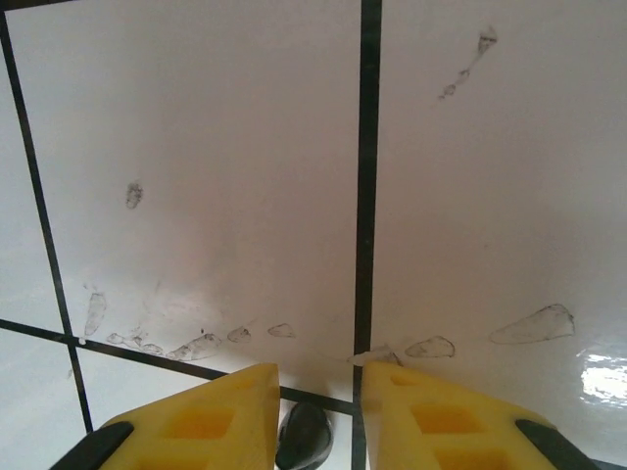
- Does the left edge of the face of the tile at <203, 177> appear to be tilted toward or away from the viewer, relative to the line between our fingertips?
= away
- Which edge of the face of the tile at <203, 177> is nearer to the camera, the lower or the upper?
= upper
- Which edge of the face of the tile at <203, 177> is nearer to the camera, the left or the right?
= right
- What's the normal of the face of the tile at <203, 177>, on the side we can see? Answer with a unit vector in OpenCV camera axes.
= [-0.35, 0.26, -0.90]
